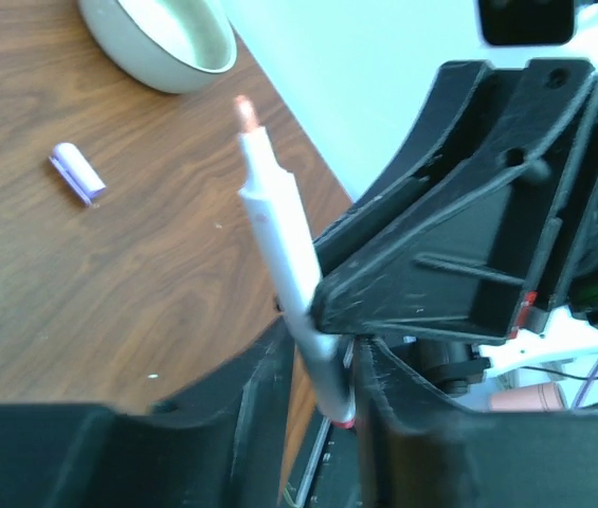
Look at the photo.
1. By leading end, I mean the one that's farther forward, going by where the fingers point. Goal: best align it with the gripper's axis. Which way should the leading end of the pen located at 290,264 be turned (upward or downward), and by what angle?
Turn it 75 degrees downward
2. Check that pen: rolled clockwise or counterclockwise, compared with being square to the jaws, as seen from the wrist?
Counterclockwise
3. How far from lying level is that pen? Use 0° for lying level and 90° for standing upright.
24 degrees
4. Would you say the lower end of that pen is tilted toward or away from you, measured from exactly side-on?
Away from me
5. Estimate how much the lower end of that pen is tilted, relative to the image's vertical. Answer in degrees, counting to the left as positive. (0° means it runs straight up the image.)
-17
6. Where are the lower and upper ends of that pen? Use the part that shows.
340,430 and 240,95
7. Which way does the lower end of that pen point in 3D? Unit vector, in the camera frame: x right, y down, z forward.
(0.23, 0.83, 0.50)
